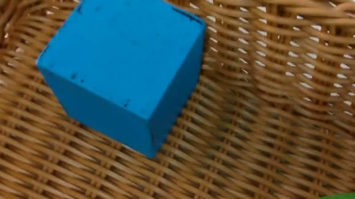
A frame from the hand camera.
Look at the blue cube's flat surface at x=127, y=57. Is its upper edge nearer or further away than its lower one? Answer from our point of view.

Further away

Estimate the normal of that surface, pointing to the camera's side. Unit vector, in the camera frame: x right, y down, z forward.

[0.00, -0.42, -0.91]

